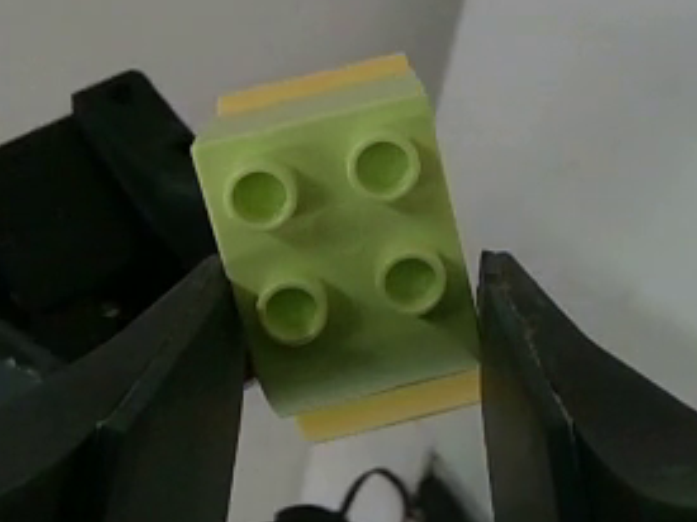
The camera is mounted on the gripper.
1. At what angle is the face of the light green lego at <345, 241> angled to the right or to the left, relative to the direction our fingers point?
5° right
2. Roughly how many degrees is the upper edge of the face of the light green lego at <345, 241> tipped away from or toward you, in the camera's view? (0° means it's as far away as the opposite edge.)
16° toward
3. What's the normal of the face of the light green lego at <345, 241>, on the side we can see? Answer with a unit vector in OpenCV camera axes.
(0.01, 0.29, -0.96)
